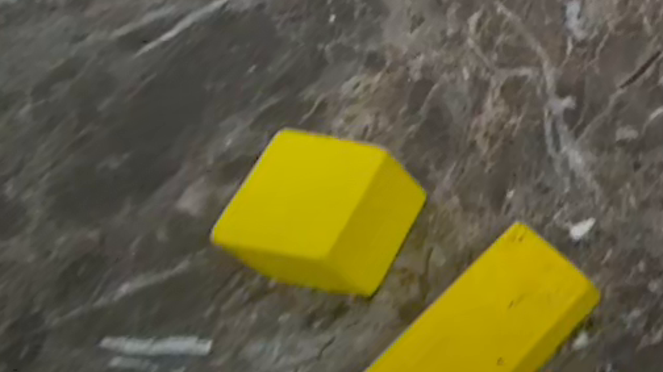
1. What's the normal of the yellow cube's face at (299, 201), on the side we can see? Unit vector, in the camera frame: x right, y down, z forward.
x=-0.39, y=-0.39, z=-0.83
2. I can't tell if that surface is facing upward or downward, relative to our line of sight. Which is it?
Upward
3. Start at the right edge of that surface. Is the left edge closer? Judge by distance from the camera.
No
